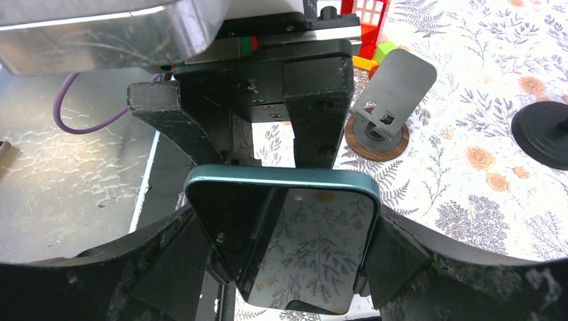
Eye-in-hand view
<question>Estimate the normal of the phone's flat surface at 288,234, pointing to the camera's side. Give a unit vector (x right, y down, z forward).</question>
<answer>[-0.12, 0.65, -0.75]</answer>
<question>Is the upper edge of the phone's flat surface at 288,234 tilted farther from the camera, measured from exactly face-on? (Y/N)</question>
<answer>N</answer>
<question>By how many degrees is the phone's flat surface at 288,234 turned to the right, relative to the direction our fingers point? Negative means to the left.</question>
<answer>-6</answer>
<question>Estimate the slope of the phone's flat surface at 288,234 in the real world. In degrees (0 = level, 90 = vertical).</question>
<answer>70°</answer>
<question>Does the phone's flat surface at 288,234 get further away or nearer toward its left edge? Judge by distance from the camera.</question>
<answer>Further away</answer>
